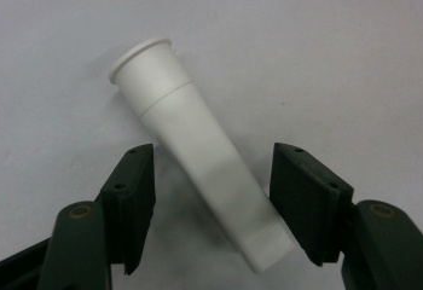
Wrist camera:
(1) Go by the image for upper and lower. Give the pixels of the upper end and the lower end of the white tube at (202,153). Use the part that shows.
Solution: (129,51) and (278,260)
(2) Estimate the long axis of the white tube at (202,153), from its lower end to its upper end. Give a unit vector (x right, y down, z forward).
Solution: [-0.58, -0.81, -0.09]
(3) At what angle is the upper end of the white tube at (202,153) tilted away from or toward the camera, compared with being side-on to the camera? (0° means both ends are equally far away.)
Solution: 7° toward the camera.
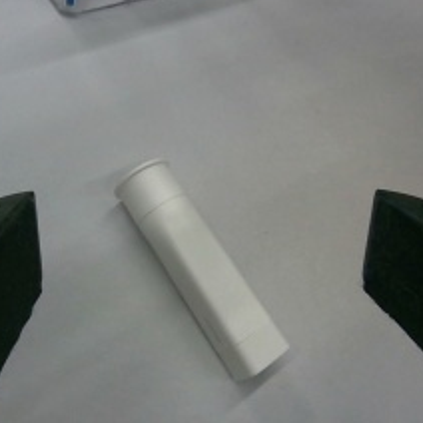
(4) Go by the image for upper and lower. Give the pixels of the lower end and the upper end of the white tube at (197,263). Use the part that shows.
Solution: (263,369) and (137,167)
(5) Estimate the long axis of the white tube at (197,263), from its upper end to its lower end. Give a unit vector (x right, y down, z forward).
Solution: [0.54, 0.82, -0.20]
